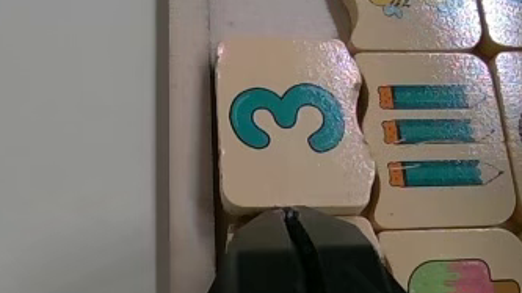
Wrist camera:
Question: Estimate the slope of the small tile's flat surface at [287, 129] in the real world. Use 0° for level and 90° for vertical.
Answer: 4 degrees.

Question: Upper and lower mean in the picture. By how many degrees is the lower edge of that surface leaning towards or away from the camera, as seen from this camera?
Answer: Towards the camera by 25 degrees.

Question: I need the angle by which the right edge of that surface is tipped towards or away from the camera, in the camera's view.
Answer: Away from the camera by 11 degrees.

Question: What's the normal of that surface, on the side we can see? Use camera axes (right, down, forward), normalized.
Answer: [0.13, -0.39, -0.91]

